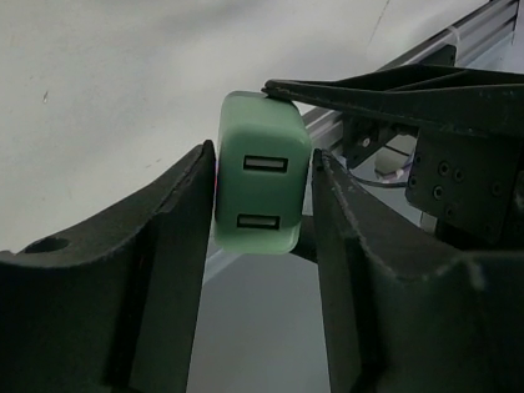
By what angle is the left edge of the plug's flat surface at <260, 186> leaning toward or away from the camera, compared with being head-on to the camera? 4 degrees toward the camera
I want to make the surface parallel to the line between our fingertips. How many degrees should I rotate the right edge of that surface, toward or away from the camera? Turn it 7 degrees toward the camera
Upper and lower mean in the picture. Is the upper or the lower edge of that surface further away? The lower edge
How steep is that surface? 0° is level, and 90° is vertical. 40 degrees
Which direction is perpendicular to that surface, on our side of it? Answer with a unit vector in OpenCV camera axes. [0.06, 0.42, -0.91]
